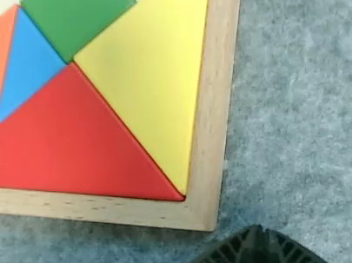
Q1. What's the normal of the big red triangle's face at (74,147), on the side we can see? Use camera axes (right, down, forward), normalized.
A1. x=-0.37, y=-0.22, z=-0.91

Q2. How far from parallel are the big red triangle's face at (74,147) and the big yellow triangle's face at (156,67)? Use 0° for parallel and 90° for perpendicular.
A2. 2°

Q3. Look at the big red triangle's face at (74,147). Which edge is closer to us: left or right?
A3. the right edge

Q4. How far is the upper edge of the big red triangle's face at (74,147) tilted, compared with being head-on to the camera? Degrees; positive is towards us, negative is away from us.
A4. -12

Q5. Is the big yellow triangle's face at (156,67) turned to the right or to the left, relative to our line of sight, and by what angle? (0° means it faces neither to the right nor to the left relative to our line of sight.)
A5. to the left by 23°

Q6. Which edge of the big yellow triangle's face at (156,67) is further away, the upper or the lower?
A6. the upper edge

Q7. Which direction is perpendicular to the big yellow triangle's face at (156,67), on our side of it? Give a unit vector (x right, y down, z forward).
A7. x=-0.34, y=-0.23, z=-0.91

